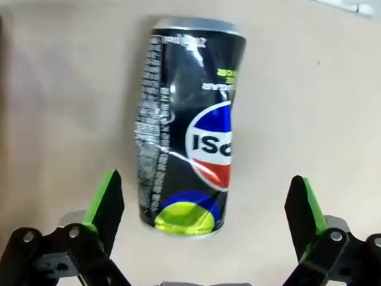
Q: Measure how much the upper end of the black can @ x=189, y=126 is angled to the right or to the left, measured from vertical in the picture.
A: 3° right
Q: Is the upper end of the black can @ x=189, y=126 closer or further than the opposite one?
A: Closer
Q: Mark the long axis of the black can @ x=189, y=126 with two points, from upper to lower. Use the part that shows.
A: x=194, y=17 and x=184, y=234
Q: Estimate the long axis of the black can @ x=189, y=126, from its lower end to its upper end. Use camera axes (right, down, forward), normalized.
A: [0.05, -0.96, -0.27]
